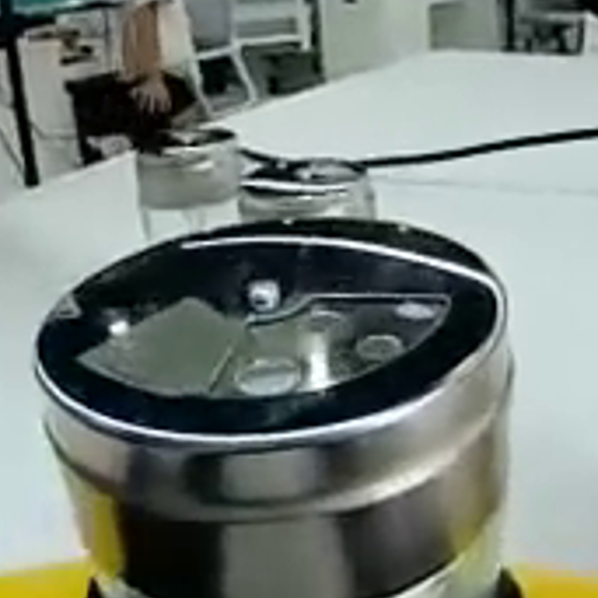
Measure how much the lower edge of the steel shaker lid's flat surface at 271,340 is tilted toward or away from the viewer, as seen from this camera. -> 56 degrees toward
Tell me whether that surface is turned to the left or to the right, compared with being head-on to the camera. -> left
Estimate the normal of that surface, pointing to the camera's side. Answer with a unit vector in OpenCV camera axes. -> [-0.10, -0.86, -0.51]
